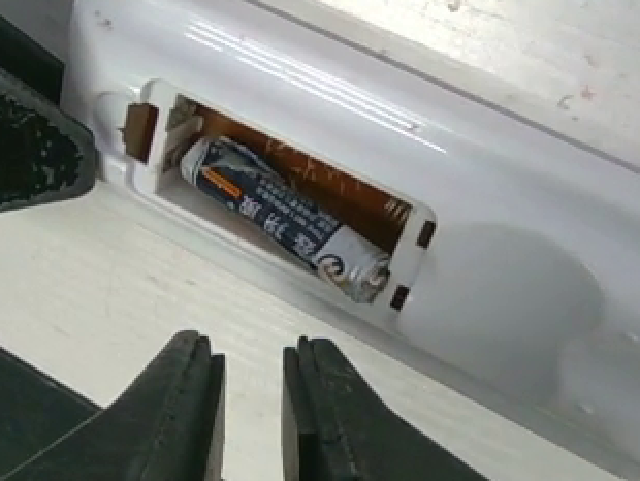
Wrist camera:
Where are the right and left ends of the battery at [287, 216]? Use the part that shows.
[383, 288] and [191, 144]
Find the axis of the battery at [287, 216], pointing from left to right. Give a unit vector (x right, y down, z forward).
(0.77, 0.57, -0.29)
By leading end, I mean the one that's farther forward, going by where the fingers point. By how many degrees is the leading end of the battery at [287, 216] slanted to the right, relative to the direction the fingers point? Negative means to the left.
-49
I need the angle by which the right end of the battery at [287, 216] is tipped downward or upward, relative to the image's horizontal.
Down by 37°.
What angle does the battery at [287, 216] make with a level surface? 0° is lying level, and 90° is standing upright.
10°.
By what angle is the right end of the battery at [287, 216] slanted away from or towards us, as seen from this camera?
Towards by 20°.
